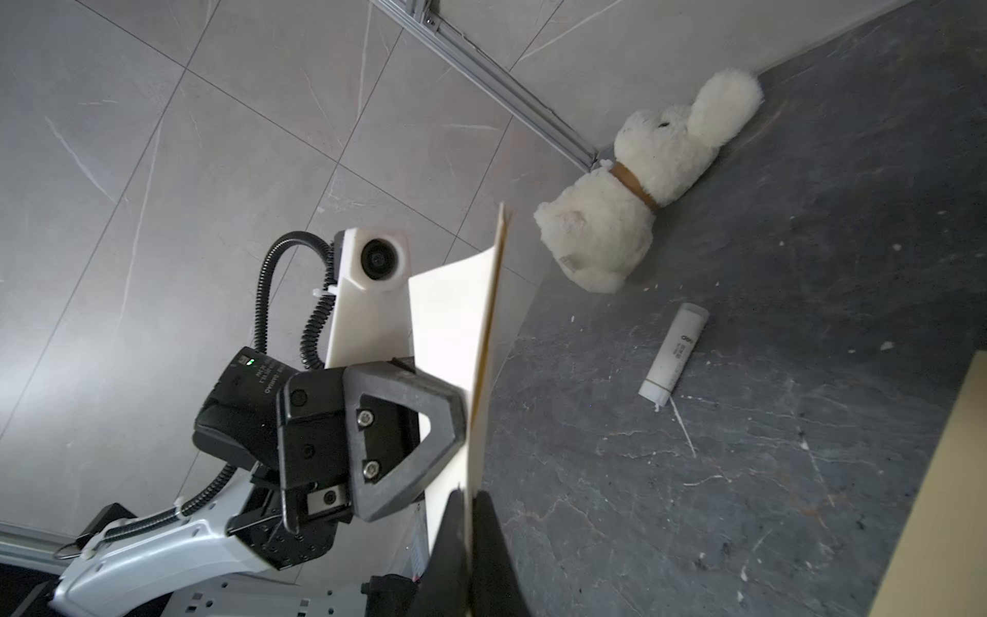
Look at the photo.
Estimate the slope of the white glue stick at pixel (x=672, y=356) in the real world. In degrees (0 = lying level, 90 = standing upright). 0°
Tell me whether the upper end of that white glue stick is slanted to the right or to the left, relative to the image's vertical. right
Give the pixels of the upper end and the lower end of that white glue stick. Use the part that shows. (x=697, y=305) and (x=648, y=406)
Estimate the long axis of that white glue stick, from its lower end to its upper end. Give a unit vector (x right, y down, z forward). x=0.45, y=-0.89, z=0.01
